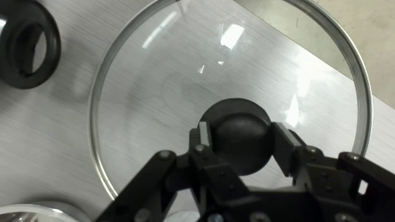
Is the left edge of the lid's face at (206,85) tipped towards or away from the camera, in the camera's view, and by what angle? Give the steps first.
Normal (right, down, forward): x=0.08, y=0.20, z=-0.98
Result: Towards by 7°
